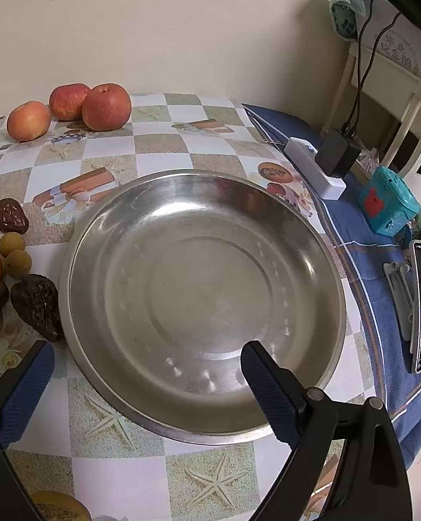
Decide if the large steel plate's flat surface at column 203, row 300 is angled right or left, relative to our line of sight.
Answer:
right
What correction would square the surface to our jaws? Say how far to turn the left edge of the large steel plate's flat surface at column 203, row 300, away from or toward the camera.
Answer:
turn it 1 deg away from the camera
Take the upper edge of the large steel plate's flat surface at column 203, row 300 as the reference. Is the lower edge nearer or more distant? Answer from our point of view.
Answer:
nearer
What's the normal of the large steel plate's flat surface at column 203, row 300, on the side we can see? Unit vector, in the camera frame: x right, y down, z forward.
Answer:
(0.24, -0.51, -0.83)
